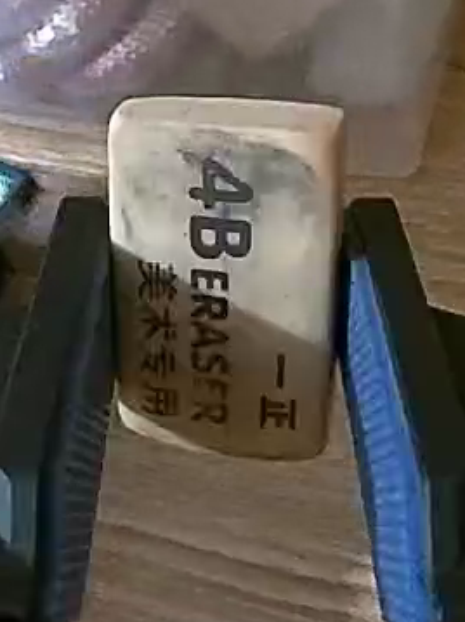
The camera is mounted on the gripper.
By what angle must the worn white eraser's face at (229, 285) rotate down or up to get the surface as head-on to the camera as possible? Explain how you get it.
Normal (right, down, forward): (-0.18, 0.37, -0.91)
Result: turn it up by 21 degrees
